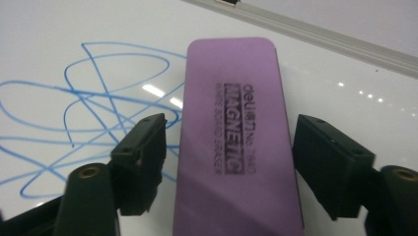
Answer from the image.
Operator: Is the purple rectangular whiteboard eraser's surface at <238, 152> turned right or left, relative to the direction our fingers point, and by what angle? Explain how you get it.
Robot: Normal (right, down, forward): x=-0.05, y=-0.40, z=-0.92
Fingers: x=-0.01, y=-0.31, z=0.95
Result: Left by 5 degrees
